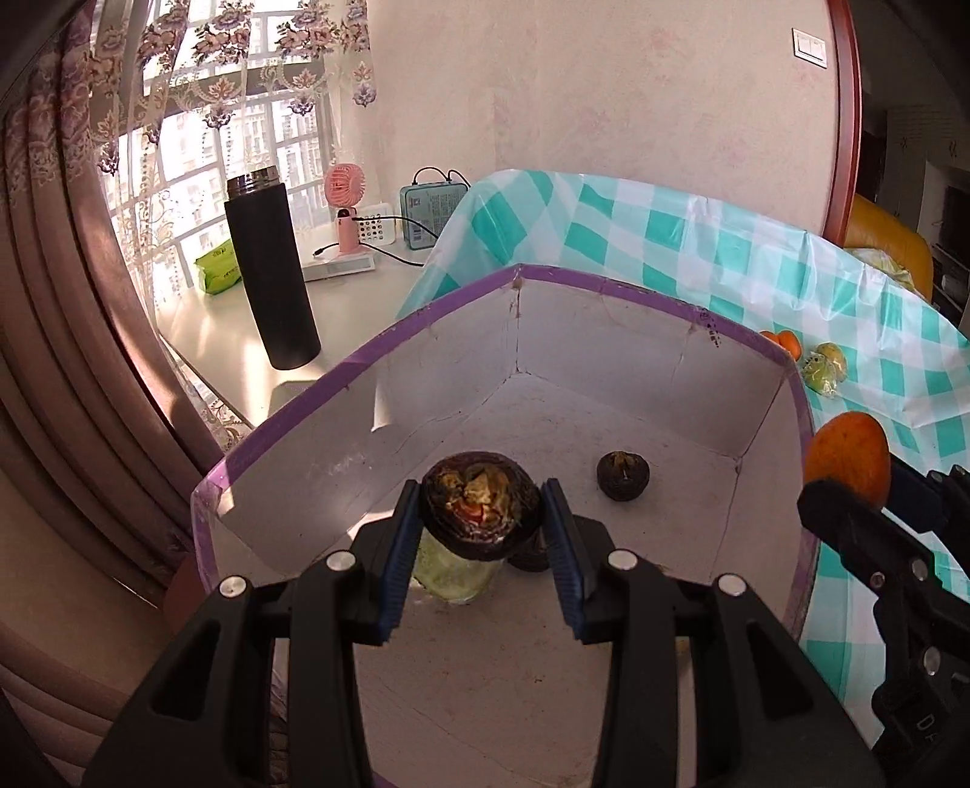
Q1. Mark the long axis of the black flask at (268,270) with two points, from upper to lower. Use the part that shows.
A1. (247,173) and (298,367)

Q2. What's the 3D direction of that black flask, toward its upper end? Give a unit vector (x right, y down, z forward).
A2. (-0.04, -0.79, -0.62)

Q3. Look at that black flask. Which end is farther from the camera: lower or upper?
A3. the lower end

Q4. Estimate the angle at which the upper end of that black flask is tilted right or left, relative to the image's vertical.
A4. 15° left

